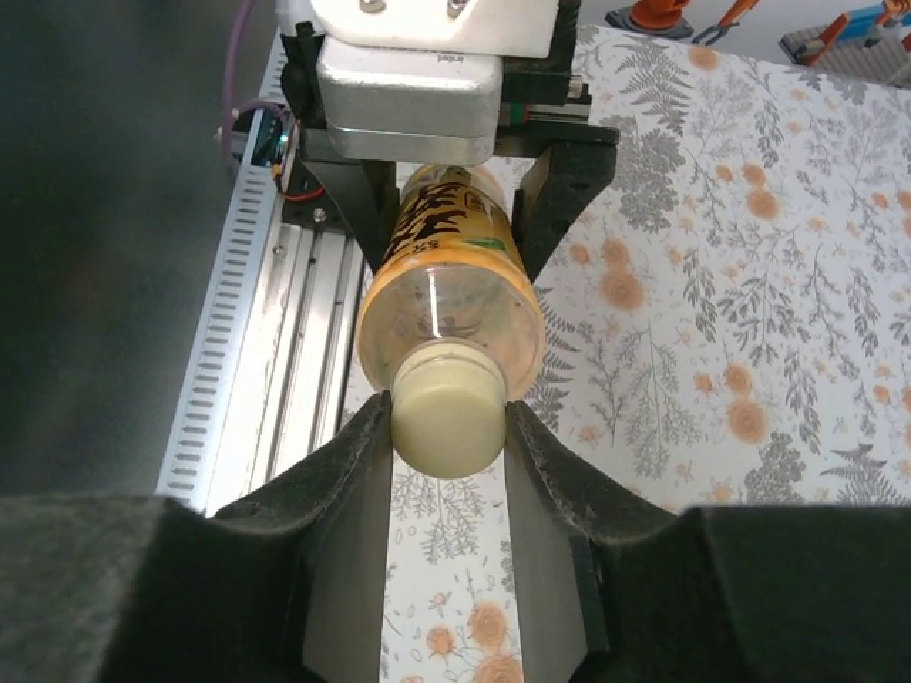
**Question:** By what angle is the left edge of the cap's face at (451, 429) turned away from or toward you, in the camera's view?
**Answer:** Toward me by 2 deg.

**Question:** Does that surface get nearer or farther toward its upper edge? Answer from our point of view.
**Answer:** Nearer.

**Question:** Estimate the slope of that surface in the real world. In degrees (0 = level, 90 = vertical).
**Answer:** 45 deg.

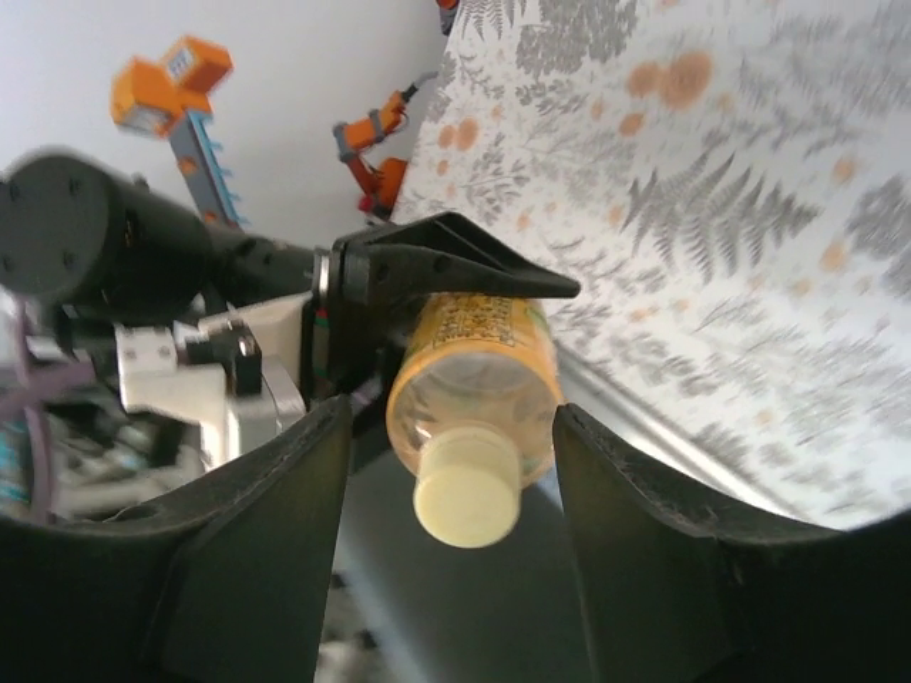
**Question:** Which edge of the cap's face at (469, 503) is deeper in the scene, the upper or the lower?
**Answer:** The lower edge.

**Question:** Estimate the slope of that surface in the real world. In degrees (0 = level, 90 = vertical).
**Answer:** 49 deg.

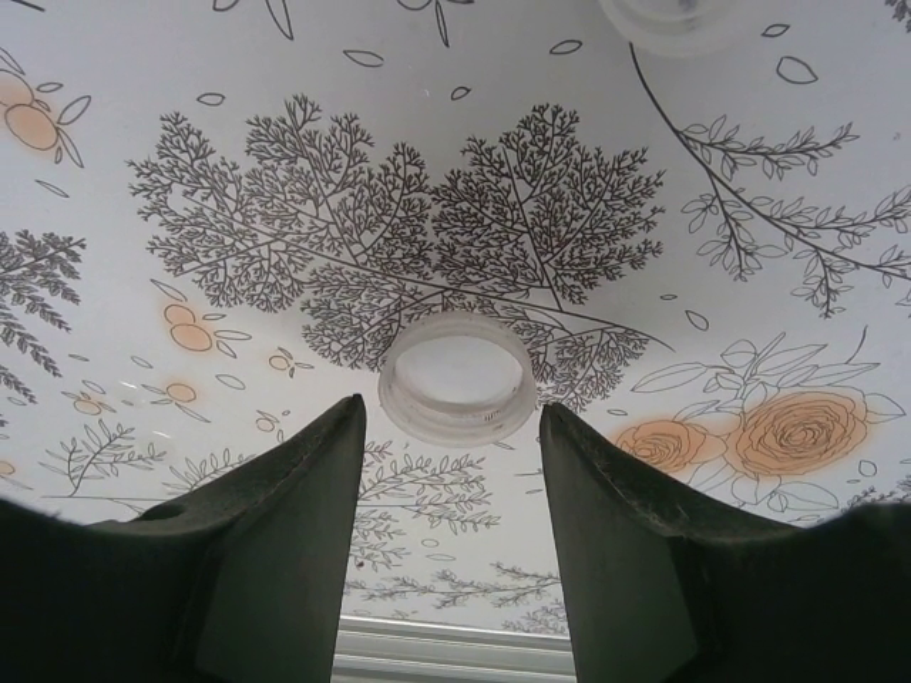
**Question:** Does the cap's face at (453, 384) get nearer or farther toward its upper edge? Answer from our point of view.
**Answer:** Nearer.

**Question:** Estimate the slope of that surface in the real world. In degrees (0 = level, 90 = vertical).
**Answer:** 1 deg.

